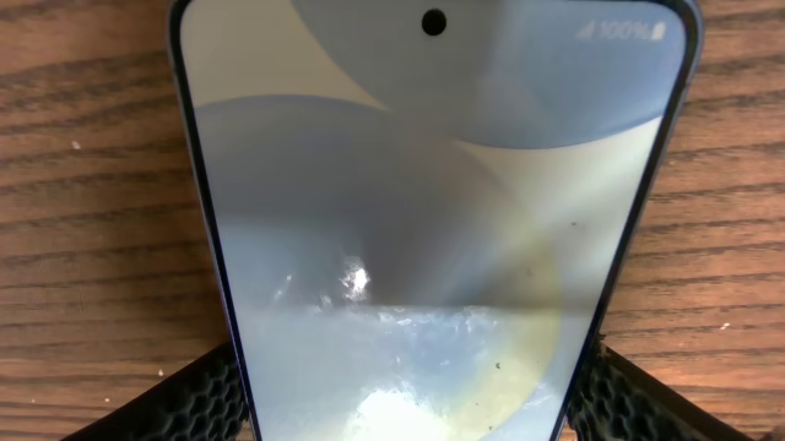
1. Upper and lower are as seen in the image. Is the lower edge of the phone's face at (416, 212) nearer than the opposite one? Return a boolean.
False
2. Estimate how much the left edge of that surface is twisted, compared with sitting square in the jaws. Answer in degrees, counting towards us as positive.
-2
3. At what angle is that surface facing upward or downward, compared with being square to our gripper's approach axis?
1 deg downward.
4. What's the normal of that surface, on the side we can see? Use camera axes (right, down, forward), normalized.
x=-0.04, y=0.46, z=-0.89
